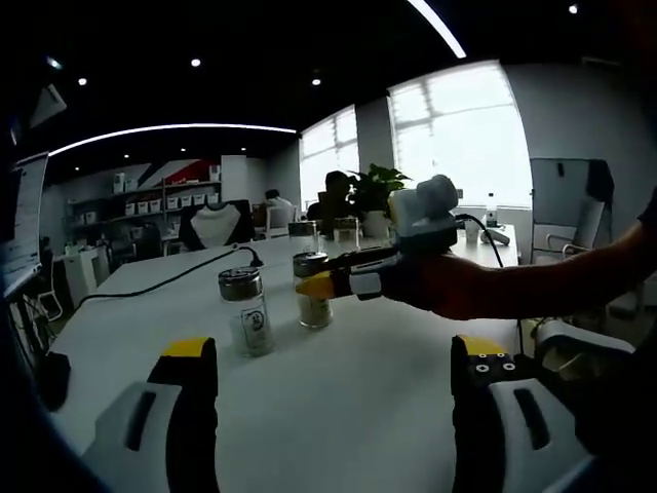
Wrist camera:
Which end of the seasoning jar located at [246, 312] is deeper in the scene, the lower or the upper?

Lower

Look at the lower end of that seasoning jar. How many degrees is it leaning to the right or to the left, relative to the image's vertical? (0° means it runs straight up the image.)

Right by 11 deg

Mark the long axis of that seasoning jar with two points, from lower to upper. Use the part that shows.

[256, 356] and [238, 267]

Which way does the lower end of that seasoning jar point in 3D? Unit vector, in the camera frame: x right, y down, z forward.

x=0.06, y=0.99, z=0.10

